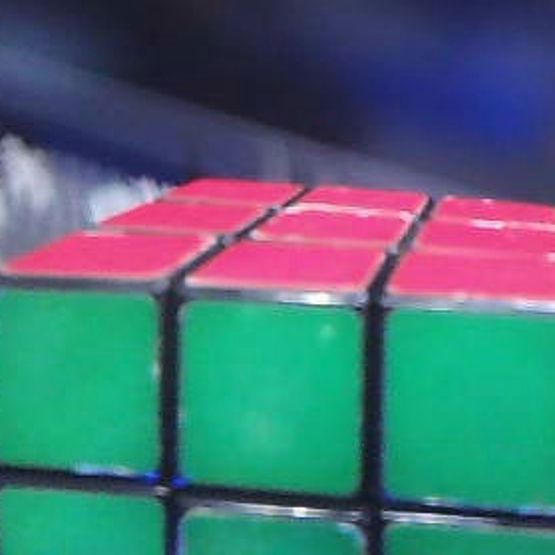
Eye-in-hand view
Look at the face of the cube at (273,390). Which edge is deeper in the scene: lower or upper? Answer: Lower.
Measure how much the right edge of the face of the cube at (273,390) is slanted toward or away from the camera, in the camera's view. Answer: 15 degrees toward.
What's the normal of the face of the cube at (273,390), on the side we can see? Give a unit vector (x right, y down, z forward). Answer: (-0.24, 0.32, -0.92)
